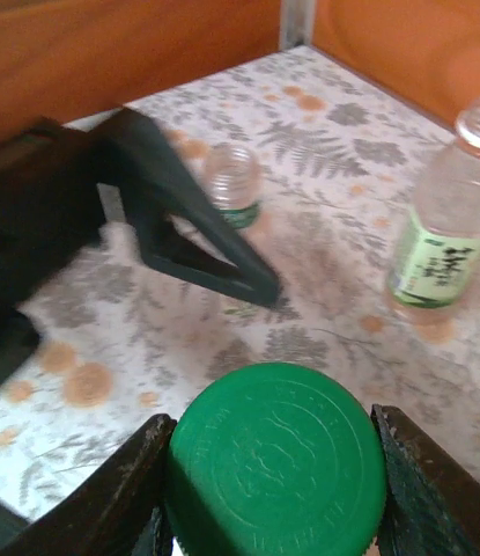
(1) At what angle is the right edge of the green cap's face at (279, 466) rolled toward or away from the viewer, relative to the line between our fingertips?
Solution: 0°
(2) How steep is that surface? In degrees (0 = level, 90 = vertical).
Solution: 3°
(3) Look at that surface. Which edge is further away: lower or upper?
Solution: the upper edge
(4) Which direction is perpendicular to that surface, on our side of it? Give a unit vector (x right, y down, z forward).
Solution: (-0.06, -0.60, -0.80)
